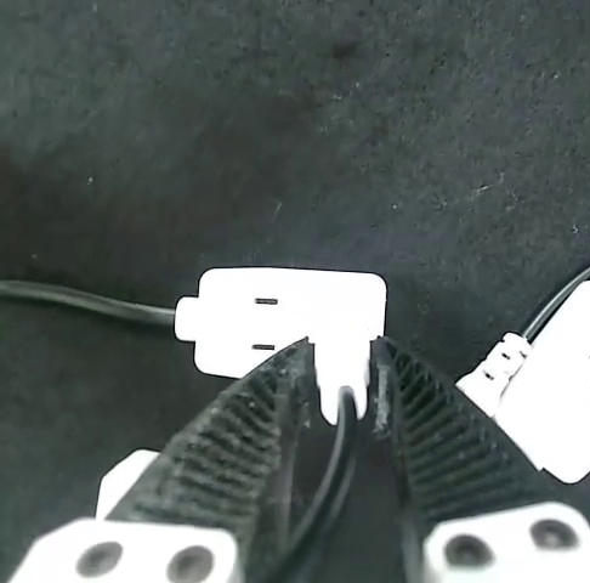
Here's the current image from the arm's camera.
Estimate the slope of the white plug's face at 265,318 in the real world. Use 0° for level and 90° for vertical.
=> 11 deg.
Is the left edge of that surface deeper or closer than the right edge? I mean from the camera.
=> Deeper.
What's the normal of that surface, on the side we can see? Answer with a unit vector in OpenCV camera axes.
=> x=-0.33, y=-0.02, z=-0.94
